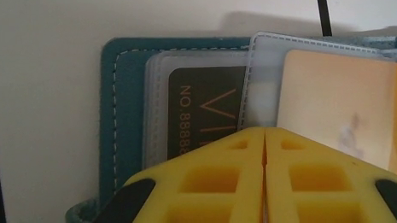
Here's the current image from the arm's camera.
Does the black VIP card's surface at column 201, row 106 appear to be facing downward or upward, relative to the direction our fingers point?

up

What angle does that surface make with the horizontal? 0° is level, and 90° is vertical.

1 degree

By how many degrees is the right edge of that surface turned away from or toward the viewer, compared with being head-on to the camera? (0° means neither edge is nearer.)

14 degrees away

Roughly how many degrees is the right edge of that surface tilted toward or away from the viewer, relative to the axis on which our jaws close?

24 degrees away

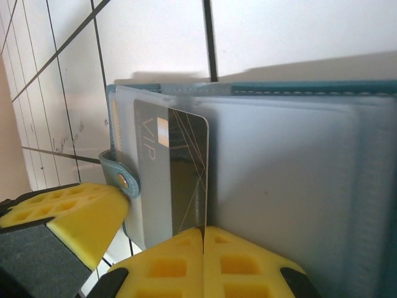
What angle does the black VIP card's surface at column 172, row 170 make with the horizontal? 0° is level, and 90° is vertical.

2 degrees

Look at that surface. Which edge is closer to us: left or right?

right

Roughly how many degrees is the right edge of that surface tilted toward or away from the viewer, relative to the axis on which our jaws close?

48 degrees toward

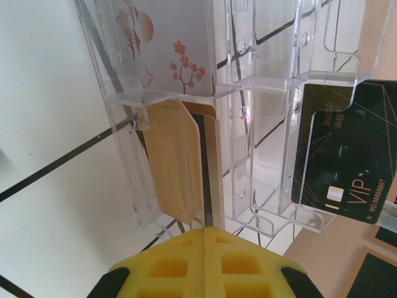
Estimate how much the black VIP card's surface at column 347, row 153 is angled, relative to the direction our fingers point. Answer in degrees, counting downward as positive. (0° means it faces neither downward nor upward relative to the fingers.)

7

